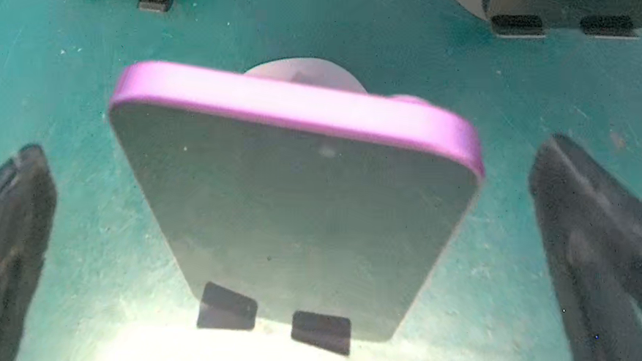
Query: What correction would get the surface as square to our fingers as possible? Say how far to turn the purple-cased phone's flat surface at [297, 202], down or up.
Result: Turn it up by 13 degrees
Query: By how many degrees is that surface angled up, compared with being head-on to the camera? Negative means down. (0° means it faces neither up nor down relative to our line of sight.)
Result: -71
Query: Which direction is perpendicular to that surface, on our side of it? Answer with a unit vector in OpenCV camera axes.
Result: (-0.13, 0.92, -0.36)
